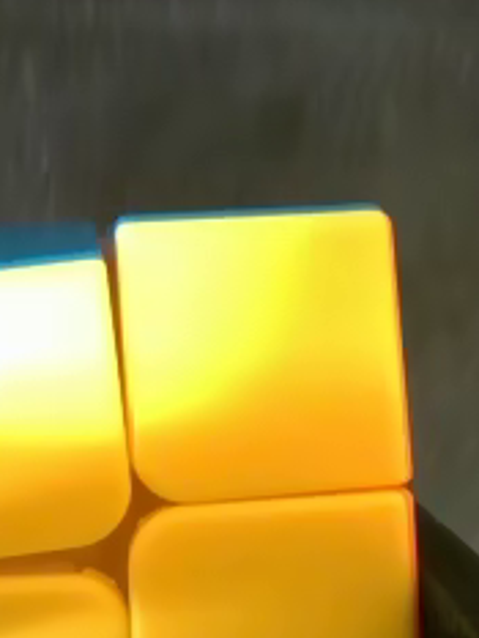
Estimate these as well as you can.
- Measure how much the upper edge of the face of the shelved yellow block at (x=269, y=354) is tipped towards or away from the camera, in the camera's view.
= Towards the camera by 4 degrees
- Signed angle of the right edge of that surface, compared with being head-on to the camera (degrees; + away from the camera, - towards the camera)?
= 12
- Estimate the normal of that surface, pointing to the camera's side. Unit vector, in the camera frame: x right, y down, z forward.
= [0.18, 0.03, -0.98]
